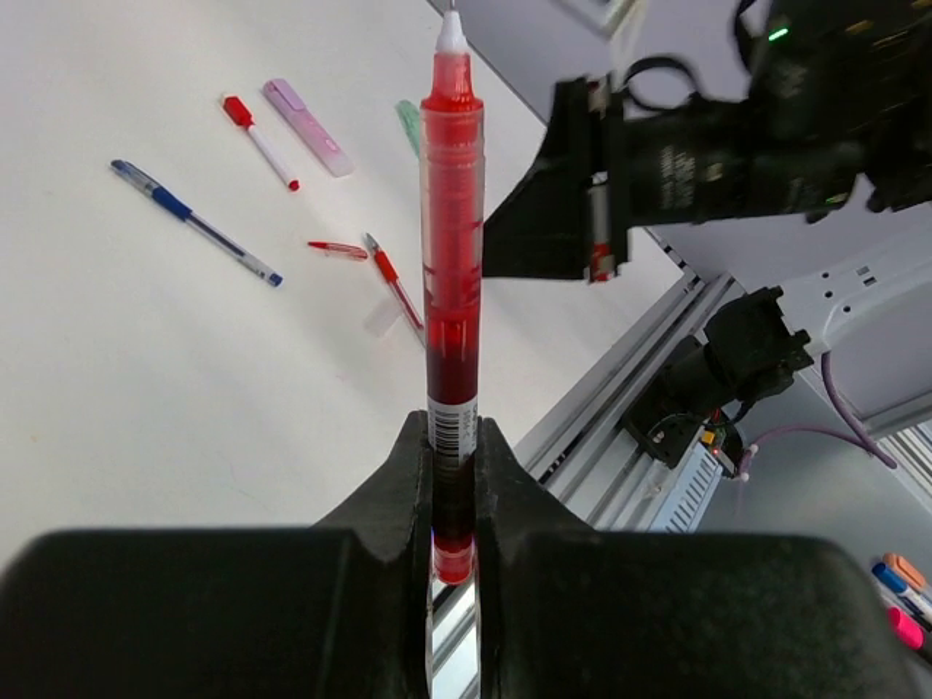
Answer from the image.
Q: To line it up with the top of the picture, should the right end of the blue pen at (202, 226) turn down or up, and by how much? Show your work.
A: Ends: right (279, 284); left (113, 160)
Result: turn it 37 degrees up
